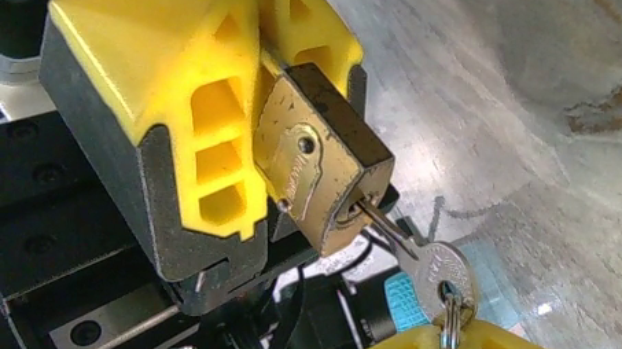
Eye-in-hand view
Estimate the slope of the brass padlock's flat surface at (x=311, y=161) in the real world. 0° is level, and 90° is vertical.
40 deg
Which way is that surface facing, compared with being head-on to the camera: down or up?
Down
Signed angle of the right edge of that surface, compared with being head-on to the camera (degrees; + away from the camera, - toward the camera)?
-52
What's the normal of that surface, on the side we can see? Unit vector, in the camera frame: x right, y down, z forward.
x=-0.76, y=0.29, z=-0.58
